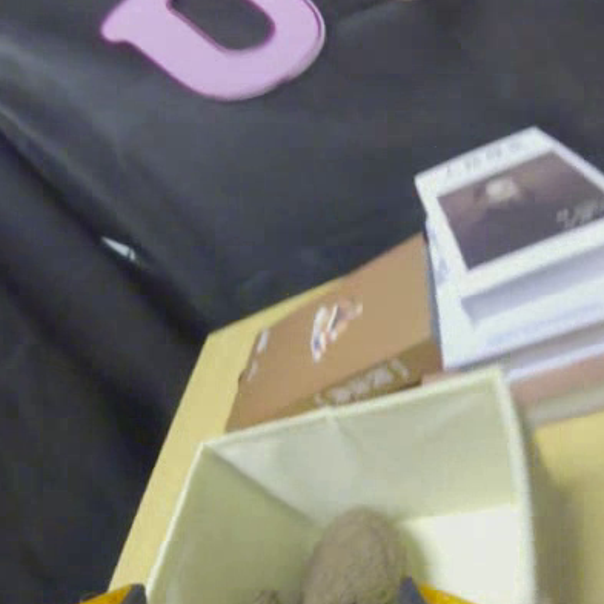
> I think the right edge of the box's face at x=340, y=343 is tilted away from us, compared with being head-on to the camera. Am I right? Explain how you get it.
Normal (right, down, forward): x=-0.71, y=-0.59, z=-0.37
Result: No.
